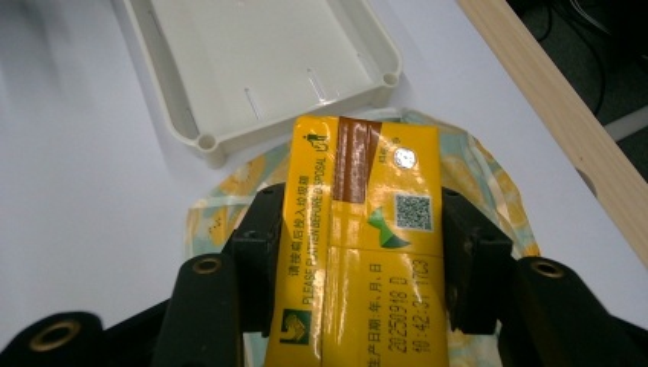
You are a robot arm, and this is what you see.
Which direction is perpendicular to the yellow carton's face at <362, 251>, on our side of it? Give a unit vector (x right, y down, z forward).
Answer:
(0.01, -0.37, -0.93)
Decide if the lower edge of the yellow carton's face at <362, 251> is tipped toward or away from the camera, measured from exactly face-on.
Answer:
toward
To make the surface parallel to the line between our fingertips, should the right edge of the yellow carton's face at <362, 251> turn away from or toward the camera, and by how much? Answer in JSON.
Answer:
{"turn": "none", "degrees": 0}
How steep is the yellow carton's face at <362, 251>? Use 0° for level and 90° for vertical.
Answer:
7°
